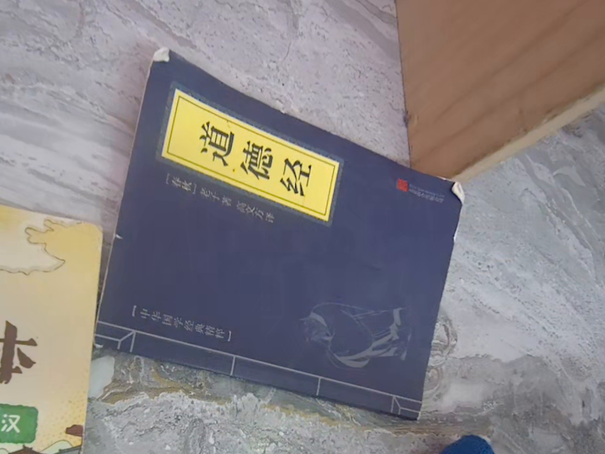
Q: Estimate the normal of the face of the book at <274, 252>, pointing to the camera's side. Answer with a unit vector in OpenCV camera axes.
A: (0.46, -0.26, -0.85)
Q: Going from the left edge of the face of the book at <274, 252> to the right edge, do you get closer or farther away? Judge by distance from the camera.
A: Farther away.
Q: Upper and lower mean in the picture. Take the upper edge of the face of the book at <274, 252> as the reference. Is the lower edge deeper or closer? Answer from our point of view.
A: Closer.
